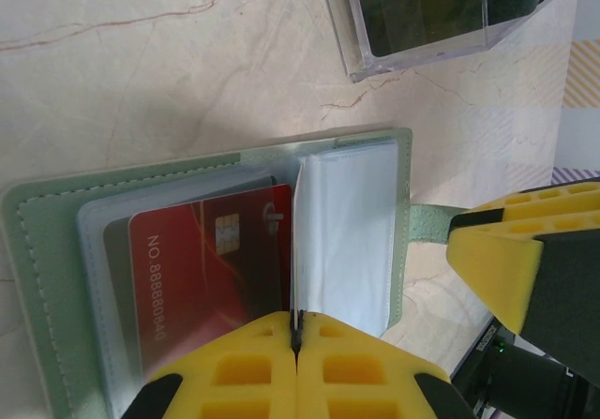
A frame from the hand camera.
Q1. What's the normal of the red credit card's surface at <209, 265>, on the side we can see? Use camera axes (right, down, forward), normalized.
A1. (0.69, 0.19, -0.70)

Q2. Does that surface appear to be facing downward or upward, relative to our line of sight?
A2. Down.

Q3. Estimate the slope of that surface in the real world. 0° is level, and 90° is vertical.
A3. 3 degrees.

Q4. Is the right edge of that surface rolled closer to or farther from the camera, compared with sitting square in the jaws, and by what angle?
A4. 43 degrees farther.

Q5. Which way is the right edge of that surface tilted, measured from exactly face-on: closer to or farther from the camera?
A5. Farther.

